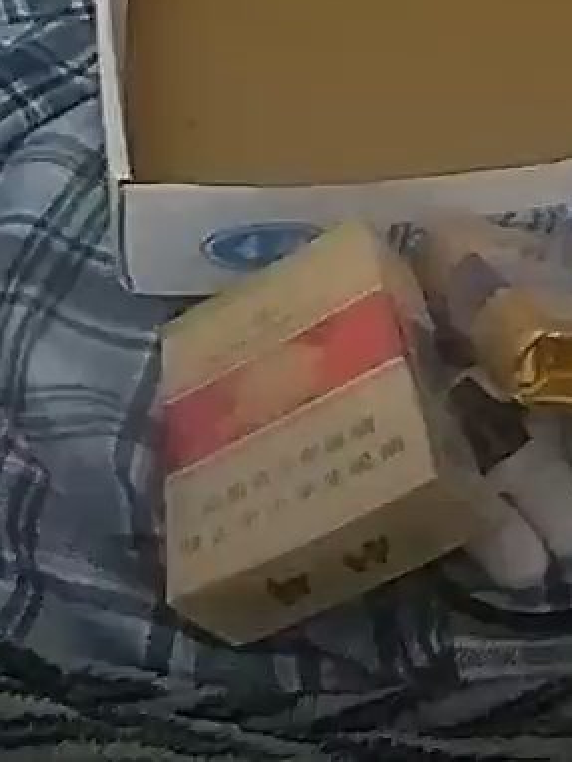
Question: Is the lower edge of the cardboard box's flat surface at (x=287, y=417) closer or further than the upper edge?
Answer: Closer.

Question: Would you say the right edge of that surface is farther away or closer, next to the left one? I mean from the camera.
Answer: Closer.

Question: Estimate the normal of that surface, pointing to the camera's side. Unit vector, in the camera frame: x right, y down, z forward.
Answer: (-0.54, -0.57, -0.62)

